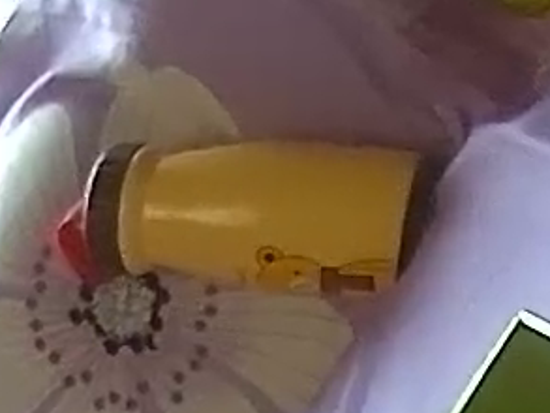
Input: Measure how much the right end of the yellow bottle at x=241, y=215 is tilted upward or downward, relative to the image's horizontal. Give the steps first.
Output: Ends: right x=427, y=224; left x=55, y=216
Result: 1° downward
